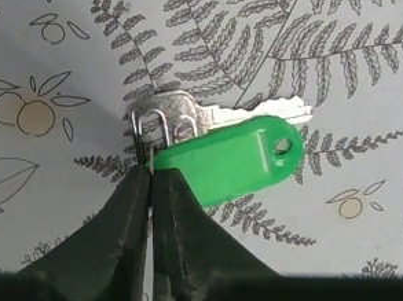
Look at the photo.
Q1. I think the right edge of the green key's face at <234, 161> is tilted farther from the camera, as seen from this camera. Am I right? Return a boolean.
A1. True

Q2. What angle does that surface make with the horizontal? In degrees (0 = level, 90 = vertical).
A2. 4°.

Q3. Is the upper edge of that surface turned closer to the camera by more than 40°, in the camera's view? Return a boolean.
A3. False

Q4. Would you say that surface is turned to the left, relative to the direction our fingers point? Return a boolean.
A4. False

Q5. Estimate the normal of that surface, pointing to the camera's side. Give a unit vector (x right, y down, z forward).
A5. (0.20, 0.26, -0.95)

